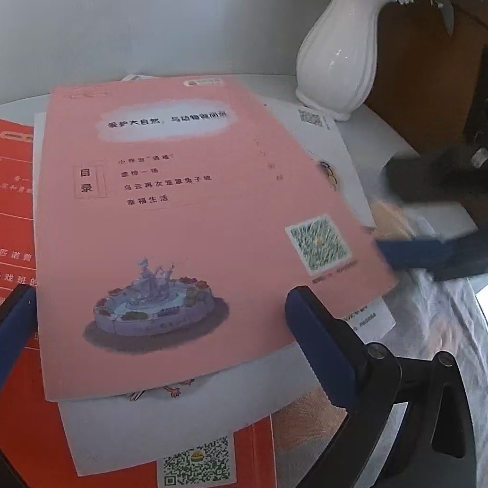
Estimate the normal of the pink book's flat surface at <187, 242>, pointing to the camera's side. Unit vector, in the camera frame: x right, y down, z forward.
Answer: (0.30, -0.53, -0.79)
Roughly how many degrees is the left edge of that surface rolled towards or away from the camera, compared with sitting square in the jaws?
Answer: Towards by 3 degrees.
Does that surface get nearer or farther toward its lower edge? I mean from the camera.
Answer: Nearer.
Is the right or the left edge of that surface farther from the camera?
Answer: Right.
